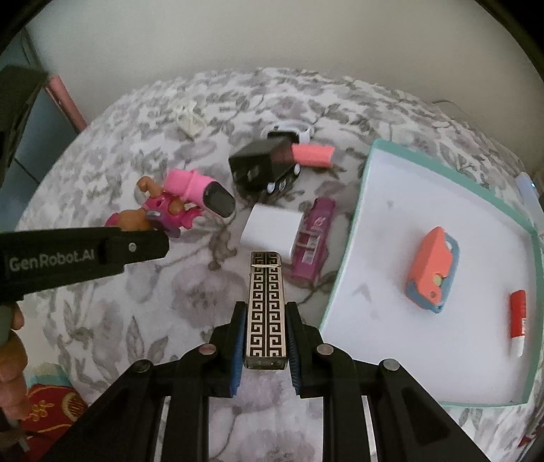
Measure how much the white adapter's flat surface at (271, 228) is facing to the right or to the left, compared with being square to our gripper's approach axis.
12° left.
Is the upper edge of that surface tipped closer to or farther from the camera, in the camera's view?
Farther.
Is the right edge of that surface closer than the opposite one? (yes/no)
Yes.
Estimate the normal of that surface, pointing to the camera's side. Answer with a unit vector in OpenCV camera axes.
x=-0.12, y=-0.47, z=-0.87
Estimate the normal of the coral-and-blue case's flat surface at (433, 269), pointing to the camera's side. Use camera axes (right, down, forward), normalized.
x=-0.08, y=-0.47, z=-0.88
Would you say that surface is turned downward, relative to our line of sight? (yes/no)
No.
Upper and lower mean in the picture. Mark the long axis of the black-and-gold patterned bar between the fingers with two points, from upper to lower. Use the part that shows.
(267, 251) and (265, 369)
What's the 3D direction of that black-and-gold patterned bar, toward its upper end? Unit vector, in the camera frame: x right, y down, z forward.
x=-0.01, y=-0.49, z=0.87
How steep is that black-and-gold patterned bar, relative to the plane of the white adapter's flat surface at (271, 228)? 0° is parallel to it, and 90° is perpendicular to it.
32°.
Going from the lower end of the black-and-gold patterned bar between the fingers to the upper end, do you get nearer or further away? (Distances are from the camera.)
Further away.
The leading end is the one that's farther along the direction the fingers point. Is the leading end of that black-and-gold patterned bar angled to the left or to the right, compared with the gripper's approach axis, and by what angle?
1° right.
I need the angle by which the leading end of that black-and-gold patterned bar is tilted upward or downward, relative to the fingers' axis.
20° up.
